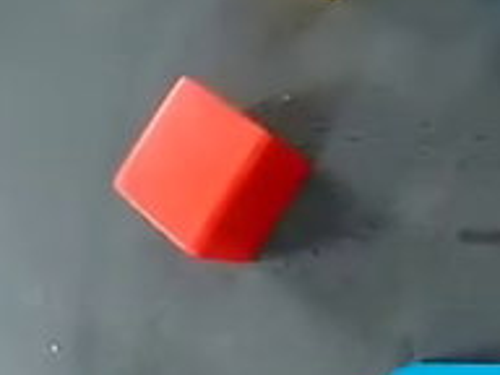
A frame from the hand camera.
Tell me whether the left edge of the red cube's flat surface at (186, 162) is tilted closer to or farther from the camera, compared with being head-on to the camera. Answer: Farther from the camera
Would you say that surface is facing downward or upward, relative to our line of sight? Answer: Upward
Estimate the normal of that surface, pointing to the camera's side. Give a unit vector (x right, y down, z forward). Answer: [-0.39, -0.18, -0.91]
